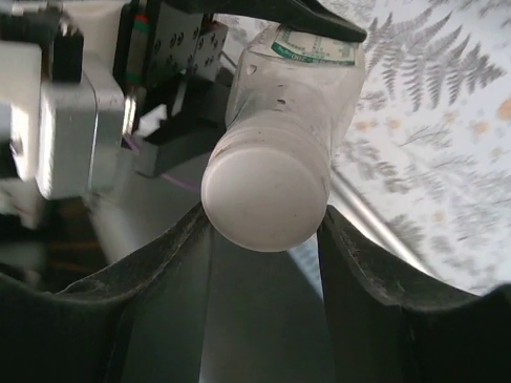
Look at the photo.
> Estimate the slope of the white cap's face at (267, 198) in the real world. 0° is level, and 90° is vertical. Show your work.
Normal (right, down, forward): (-0.13, 0.46, -0.88)
Up: (-0.75, 0.05, -0.66)
Result: 46°.
